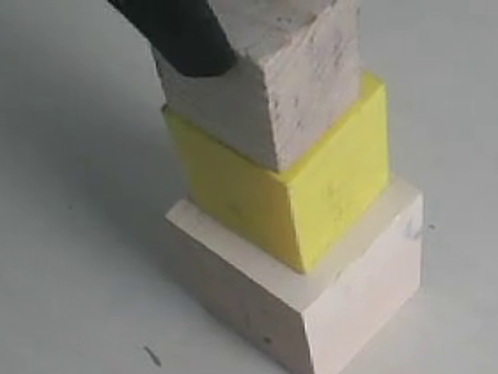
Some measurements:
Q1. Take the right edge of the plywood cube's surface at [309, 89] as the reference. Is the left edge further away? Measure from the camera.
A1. no

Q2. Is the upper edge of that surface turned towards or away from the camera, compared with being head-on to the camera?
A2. towards

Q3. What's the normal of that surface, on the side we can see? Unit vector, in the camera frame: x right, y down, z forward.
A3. [0.73, 0.44, -0.53]

